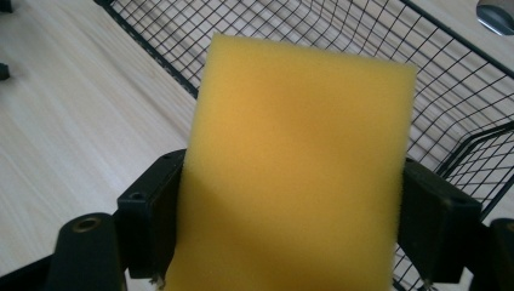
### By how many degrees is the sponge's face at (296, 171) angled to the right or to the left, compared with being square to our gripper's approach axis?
left by 2 degrees

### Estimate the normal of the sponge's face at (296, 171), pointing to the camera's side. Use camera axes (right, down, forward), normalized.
[-0.03, -0.06, -1.00]

